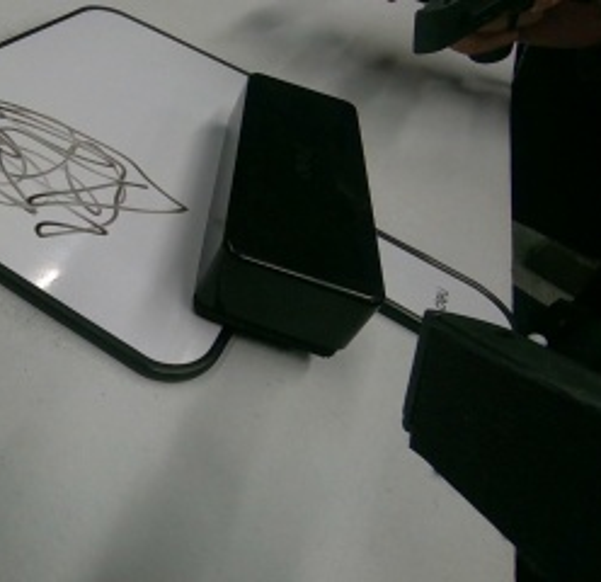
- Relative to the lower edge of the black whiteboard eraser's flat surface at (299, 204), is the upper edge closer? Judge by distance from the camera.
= no
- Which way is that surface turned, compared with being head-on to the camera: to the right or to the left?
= to the right
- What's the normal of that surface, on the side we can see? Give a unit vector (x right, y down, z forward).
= x=0.45, y=-0.64, z=-0.62
